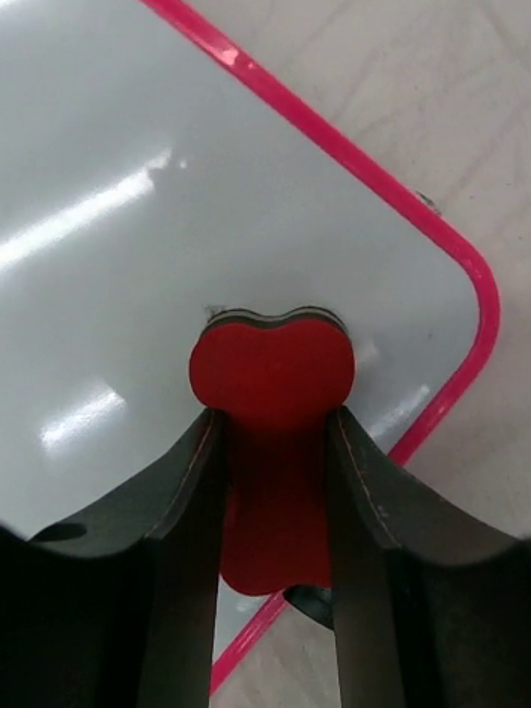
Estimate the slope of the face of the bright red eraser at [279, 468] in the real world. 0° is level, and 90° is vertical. 34 deg
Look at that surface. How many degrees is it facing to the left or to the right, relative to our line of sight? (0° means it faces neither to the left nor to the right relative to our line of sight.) 2 deg right
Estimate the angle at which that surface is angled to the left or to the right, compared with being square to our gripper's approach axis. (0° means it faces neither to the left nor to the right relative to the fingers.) 3 deg right
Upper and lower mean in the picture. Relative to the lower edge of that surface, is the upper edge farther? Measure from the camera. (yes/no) no
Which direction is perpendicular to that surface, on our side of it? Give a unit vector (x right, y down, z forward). x=0.02, y=0.26, z=-0.97
